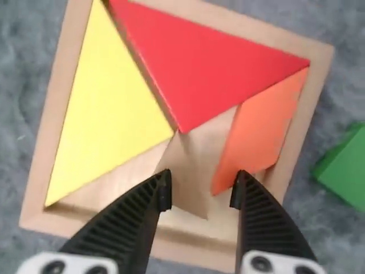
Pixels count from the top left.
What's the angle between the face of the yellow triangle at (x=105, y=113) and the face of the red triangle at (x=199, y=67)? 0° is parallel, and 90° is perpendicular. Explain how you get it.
Normal (right, down, forward): [0.04, 0.11, -0.99]
Other normal: [0.07, 0.11, -0.99]
Result: 2 degrees
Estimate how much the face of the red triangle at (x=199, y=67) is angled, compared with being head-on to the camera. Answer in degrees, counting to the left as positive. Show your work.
Normal (right, down, forward): [0.07, 0.11, -0.99]
Result: -8
